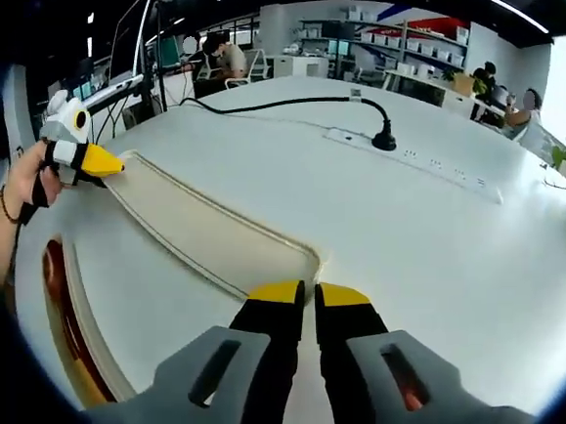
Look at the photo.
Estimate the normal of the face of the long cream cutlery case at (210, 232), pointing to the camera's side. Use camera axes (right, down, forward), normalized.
(-0.02, -0.56, -0.83)
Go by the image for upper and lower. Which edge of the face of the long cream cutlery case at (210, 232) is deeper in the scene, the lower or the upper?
the upper edge
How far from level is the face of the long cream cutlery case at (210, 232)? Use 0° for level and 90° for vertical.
11°
